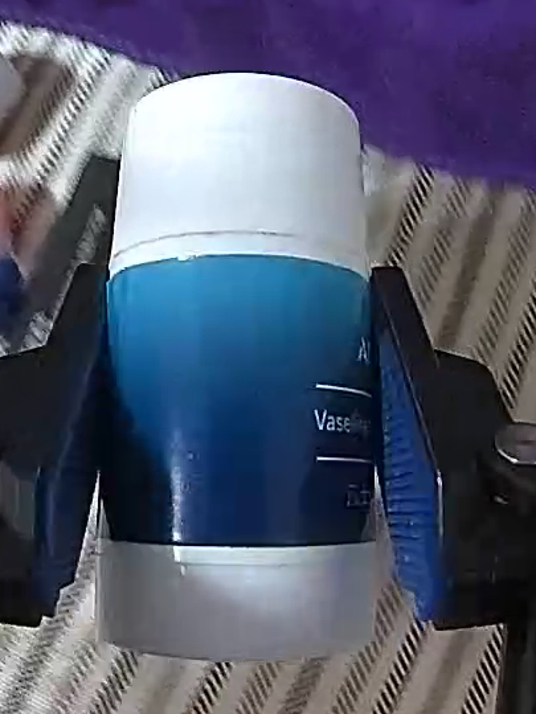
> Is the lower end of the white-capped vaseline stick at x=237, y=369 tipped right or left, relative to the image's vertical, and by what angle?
0°
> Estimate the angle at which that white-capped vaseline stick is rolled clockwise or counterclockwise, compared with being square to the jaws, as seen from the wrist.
1° counterclockwise
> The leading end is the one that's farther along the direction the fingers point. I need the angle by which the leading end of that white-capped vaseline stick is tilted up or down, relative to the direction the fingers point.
48° up
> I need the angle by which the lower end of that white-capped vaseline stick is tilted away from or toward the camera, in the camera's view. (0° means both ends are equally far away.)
8° toward
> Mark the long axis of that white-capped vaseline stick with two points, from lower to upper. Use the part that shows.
x=240, y=660 and x=235, y=75
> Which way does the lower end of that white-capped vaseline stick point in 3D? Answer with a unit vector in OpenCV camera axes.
(0.02, 0.99, -0.13)
